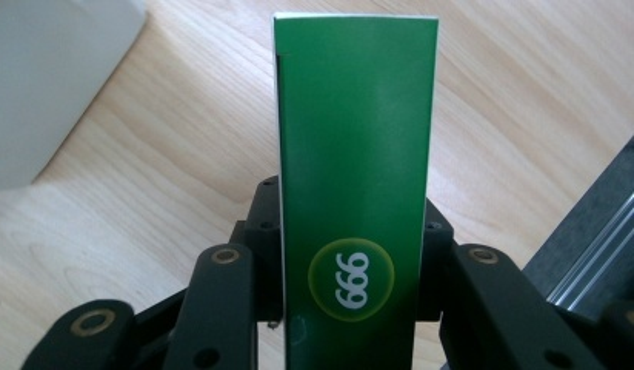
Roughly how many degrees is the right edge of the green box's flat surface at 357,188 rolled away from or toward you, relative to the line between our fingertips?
0 deg
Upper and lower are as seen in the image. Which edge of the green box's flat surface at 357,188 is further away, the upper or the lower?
lower
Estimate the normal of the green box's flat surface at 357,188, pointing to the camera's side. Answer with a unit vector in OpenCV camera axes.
x=0.04, y=0.25, z=-0.97
